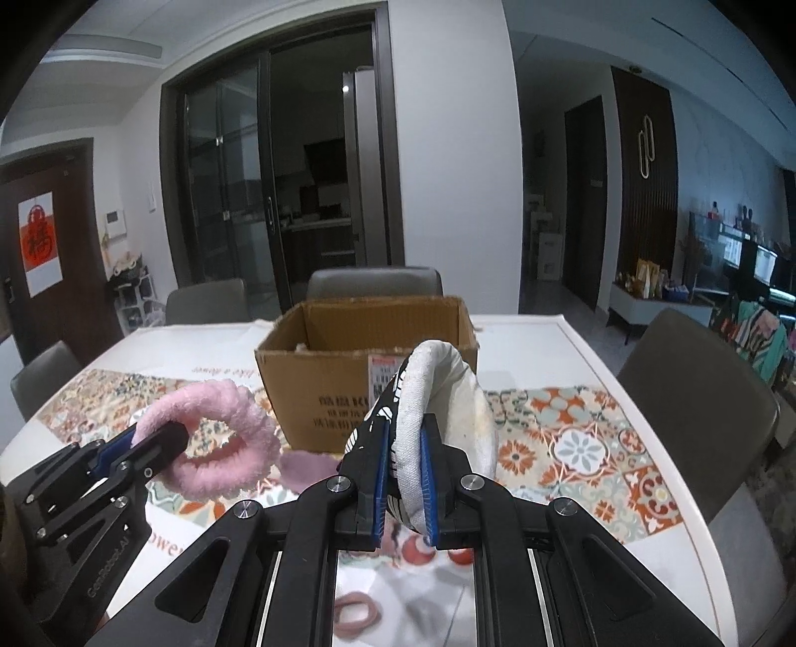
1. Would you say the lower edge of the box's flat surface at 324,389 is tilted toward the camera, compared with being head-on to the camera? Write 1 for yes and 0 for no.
0
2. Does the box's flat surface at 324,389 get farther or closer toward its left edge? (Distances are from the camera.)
farther
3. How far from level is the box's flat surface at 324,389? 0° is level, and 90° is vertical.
89°
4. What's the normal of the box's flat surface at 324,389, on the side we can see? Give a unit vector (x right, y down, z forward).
[-0.09, 0.43, -0.90]
